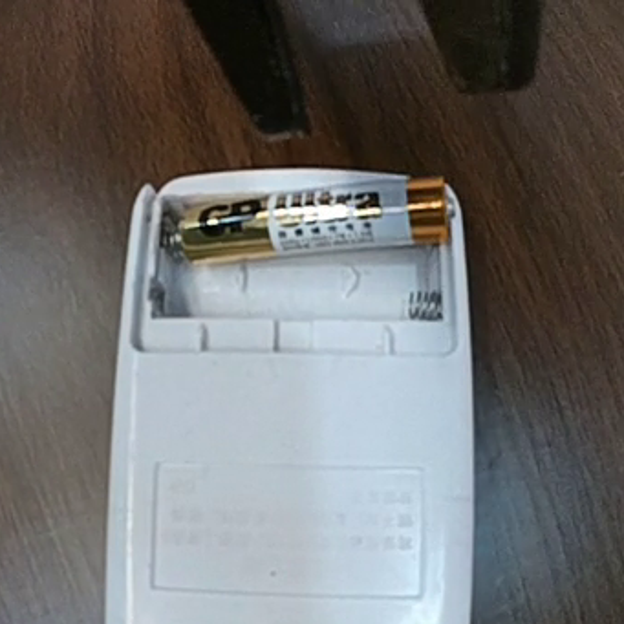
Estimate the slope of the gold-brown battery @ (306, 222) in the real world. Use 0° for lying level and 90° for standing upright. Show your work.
Ends: left (163, 242); right (449, 209)
Axis, right to left (right, down, forward): [-0.99, 0.10, 0.12]
Up: [0.00, -0.28, -0.96]
Result: 8°

